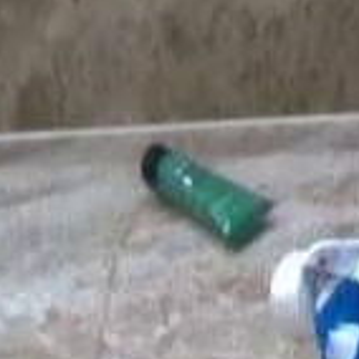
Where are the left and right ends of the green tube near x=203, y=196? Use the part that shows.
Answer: x=143, y=159 and x=262, y=232
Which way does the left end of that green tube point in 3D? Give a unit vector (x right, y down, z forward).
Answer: (-0.66, -0.31, 0.69)
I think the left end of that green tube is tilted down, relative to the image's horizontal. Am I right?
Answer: No
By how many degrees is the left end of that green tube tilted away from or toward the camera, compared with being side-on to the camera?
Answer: Away by 42 degrees
